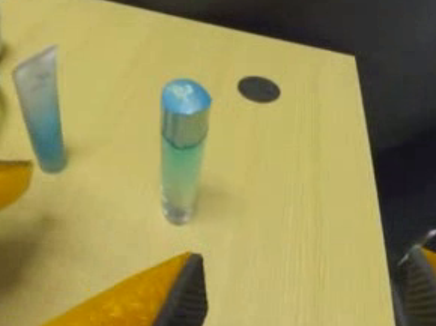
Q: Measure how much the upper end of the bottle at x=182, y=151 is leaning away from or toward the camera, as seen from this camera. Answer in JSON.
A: {"direction": "toward", "degrees": 49}
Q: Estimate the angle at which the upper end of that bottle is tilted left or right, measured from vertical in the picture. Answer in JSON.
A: {"direction": "right", "degrees": 4}
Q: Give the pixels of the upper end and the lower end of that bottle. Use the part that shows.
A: x=188, y=79 and x=177, y=223
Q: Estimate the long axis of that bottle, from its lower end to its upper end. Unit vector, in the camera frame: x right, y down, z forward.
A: [0.10, -0.65, -0.75]
